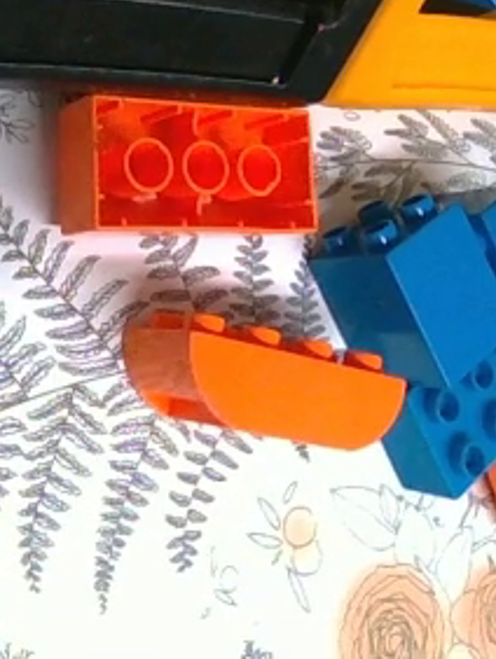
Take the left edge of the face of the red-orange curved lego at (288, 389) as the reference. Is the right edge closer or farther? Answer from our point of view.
farther
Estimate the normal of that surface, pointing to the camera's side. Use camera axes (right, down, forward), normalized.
(0.57, 0.04, -0.82)
